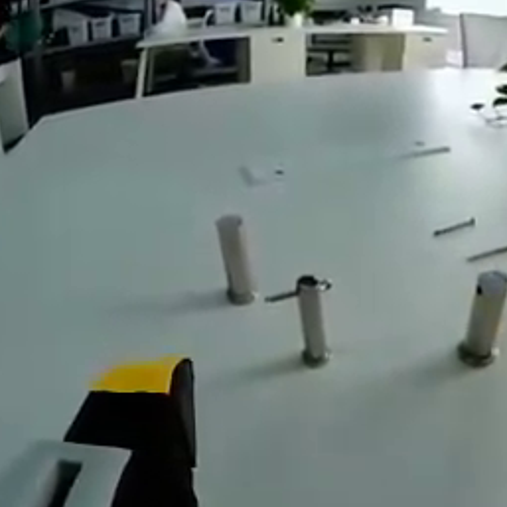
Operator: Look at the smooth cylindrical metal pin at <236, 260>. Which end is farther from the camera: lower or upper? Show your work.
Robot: Ends: lower <244, 304>; upper <229, 215>
Axis, upper to lower (right, down, forward): x=0.11, y=0.85, z=0.52
Result: lower
